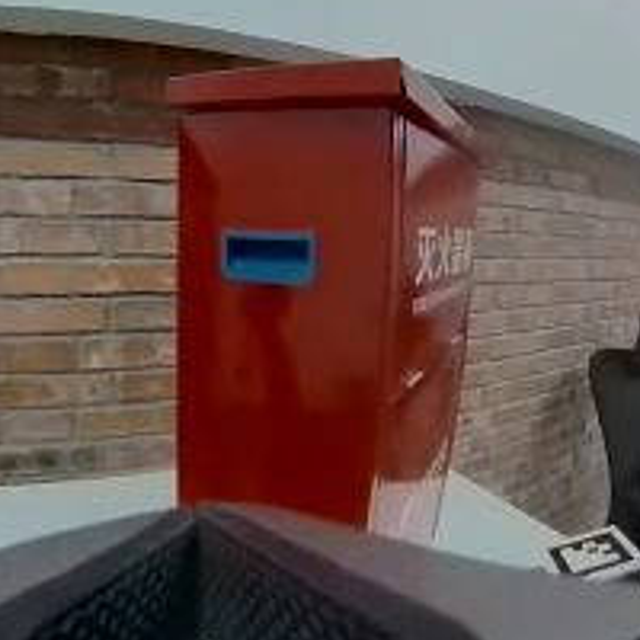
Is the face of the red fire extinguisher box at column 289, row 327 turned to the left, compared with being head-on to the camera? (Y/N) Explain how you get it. Normal (right, down, forward): [-0.42, 0.16, -0.89]
Result: Y
